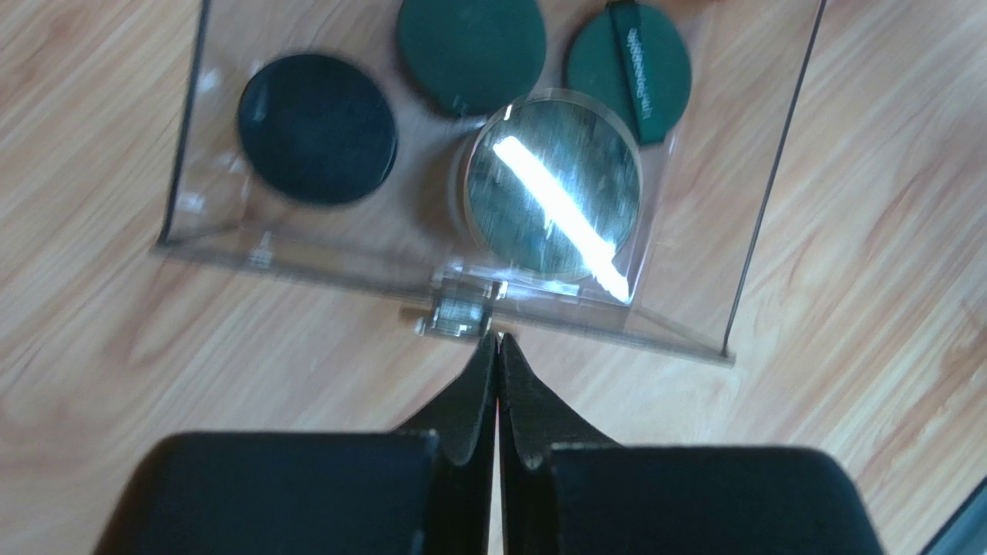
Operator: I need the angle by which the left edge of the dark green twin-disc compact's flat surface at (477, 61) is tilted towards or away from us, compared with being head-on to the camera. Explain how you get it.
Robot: Normal (right, down, forward): x=0.13, y=0.16, z=-0.98
Result: towards us by 6°
